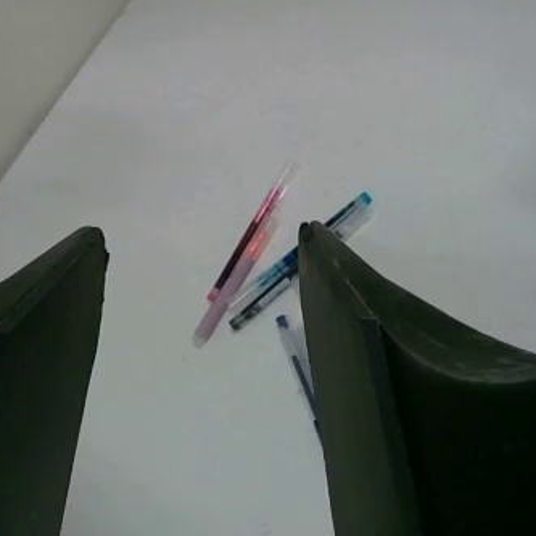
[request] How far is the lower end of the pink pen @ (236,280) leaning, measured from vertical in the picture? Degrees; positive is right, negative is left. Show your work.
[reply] Ends: lower (195,345); upper (275,217)
Result: -32
